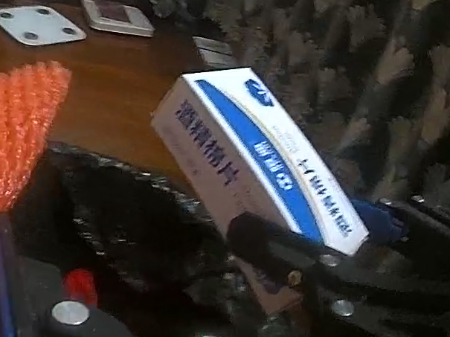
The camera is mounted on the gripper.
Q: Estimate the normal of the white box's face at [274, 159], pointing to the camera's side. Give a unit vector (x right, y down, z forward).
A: (0.57, -0.57, -0.59)
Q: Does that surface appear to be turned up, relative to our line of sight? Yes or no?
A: Yes.
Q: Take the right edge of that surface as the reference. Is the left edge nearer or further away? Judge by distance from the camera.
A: Nearer.
